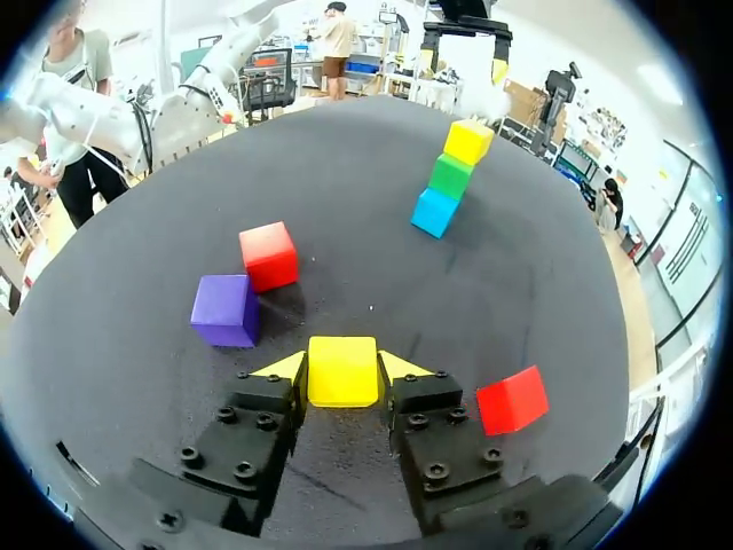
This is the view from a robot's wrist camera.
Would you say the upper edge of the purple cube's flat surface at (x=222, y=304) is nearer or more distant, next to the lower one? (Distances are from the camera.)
more distant
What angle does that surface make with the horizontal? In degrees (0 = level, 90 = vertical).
1°
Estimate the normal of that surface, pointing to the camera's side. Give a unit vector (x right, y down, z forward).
[0.15, -0.59, -0.79]
